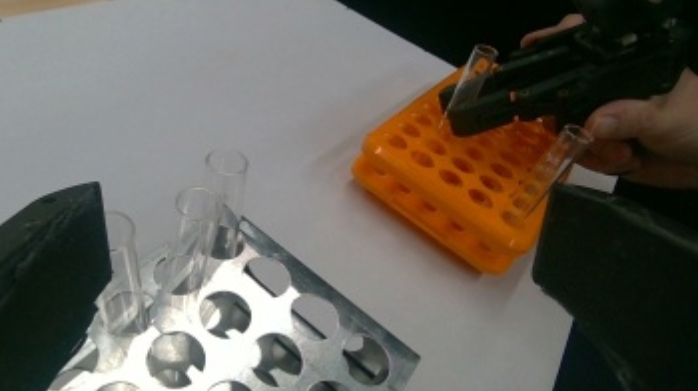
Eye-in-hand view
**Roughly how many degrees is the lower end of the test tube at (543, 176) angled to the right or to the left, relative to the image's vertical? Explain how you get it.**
Ends: lower (507, 221); upper (582, 128)
Result: left by 39 degrees

